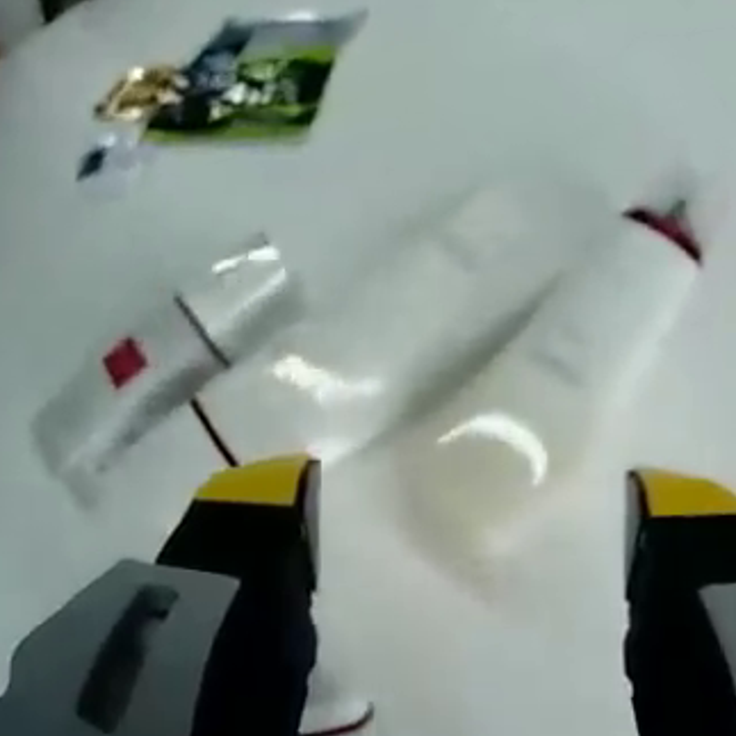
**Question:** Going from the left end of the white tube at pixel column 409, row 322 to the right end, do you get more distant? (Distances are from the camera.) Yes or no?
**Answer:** yes

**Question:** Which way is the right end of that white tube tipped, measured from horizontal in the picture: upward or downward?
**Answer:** up

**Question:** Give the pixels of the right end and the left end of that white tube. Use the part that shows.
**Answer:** column 586, row 183 and column 231, row 456

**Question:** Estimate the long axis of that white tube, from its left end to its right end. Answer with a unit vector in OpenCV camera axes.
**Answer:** (0.72, -0.57, 0.40)

